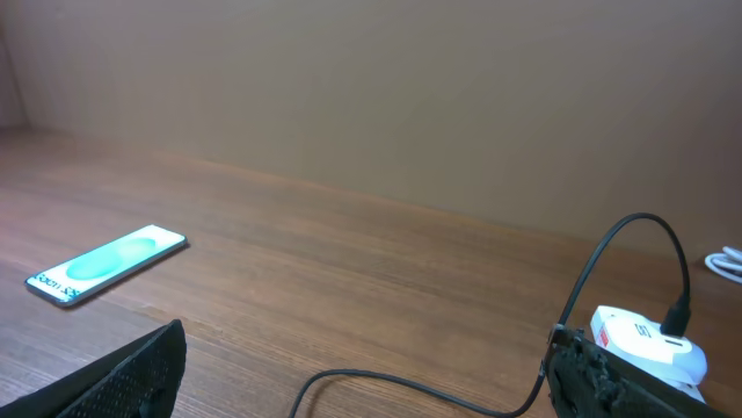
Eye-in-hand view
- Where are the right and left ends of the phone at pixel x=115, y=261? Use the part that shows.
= x=180, y=228 and x=36, y=301
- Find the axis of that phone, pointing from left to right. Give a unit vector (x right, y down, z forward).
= [0.39, -0.37, 0.84]
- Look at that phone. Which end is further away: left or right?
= Right.
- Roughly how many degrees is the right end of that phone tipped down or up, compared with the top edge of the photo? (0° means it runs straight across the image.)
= 27° up.
